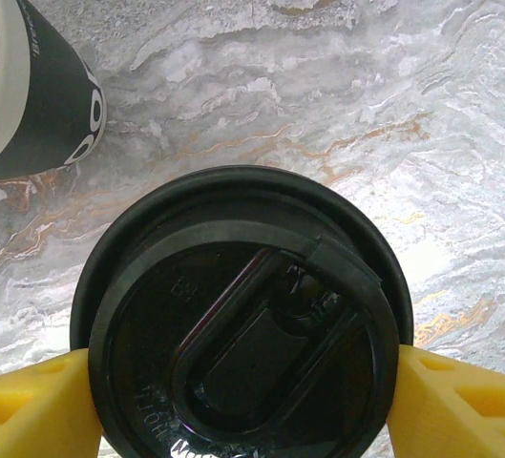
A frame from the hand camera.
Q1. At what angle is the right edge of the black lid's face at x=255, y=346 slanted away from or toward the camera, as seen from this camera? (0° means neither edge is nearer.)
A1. 1 degree away

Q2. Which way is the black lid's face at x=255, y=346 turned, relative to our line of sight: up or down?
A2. down

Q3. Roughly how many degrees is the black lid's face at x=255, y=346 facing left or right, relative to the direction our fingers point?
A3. 1 degree left

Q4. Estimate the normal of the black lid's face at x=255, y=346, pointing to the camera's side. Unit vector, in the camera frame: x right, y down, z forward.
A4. (0.02, 0.24, -0.97)

